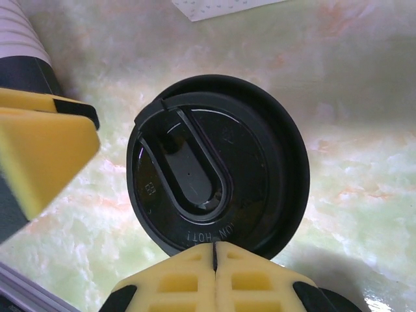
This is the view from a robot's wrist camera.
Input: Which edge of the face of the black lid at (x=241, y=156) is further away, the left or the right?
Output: The left edge.
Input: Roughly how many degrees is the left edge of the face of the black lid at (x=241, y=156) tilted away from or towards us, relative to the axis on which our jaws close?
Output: Away from us by 20°.
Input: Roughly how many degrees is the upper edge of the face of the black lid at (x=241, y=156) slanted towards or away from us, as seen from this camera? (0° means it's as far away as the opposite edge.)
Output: Towards us by 7°.
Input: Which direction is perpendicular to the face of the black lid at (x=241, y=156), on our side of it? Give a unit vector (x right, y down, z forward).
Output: (-0.36, 0.12, -0.93)
